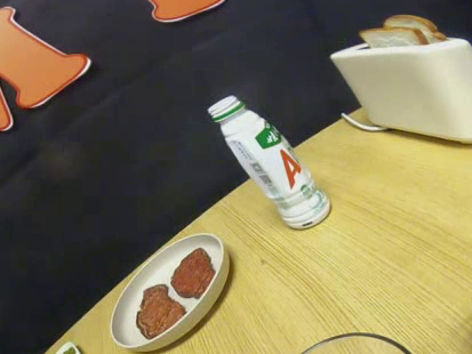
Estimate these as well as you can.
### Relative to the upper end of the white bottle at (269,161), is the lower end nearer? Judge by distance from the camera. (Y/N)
N

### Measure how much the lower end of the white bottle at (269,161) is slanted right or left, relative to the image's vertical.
right by 37 degrees

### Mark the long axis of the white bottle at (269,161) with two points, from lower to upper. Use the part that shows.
(314,225) and (220,100)

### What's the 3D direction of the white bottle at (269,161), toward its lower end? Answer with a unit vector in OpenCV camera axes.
x=0.55, y=0.81, z=0.23

